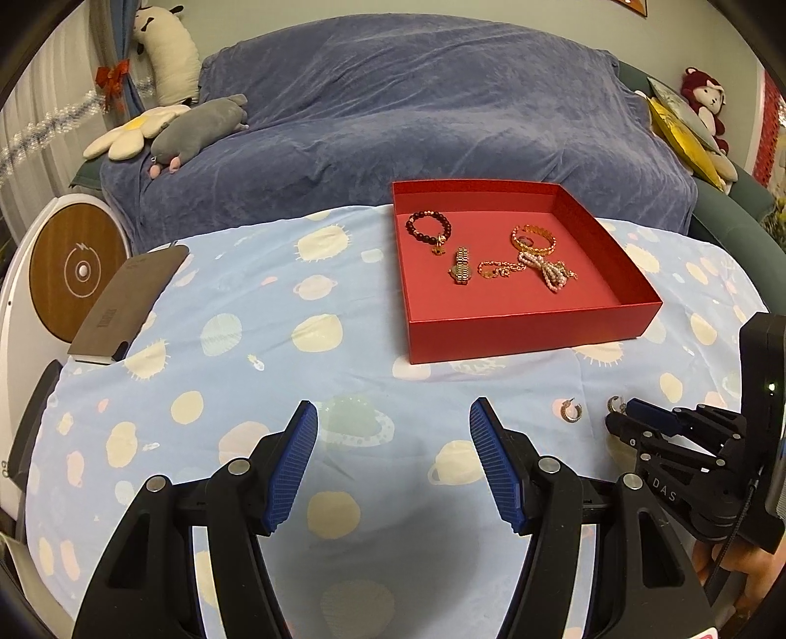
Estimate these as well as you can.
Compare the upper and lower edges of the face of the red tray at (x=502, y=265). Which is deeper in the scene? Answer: The upper edge
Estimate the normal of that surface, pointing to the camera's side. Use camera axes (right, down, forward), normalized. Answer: x=-0.06, y=-0.65, z=-0.76
